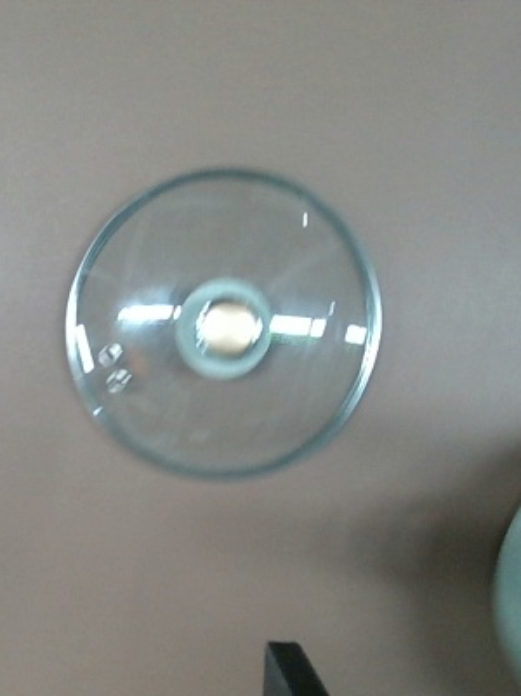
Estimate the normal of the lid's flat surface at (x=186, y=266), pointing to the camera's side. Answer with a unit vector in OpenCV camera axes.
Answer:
[0.16, 0.01, -0.99]
